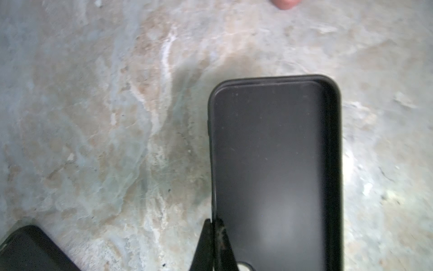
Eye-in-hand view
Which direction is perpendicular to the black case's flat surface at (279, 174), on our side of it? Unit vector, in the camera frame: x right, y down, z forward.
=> [0.02, 0.06, -1.00]
